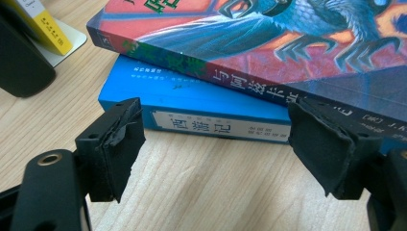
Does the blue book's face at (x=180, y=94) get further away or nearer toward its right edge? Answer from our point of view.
nearer
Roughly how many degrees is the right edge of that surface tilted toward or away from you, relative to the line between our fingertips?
5 deg toward
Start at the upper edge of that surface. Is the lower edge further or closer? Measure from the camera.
closer
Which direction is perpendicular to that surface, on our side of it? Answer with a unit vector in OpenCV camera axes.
x=-0.09, y=-0.46, z=-0.88
